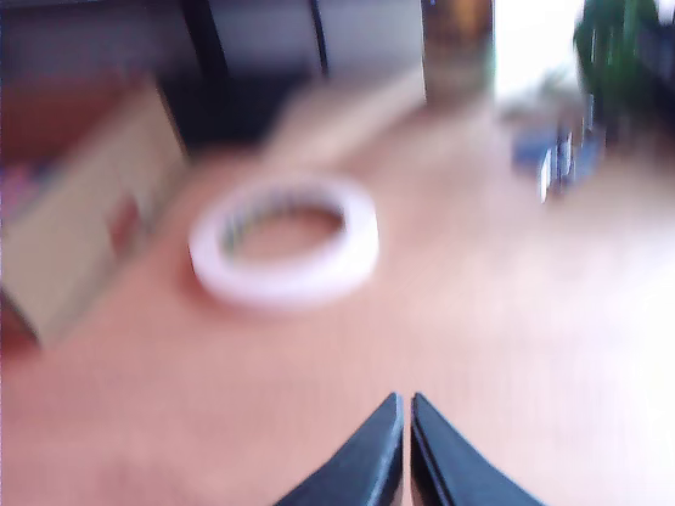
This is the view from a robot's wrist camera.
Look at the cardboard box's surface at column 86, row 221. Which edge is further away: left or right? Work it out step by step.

Normal (right, down, forward): x=0.97, y=0.02, z=-0.25
Result: the right edge

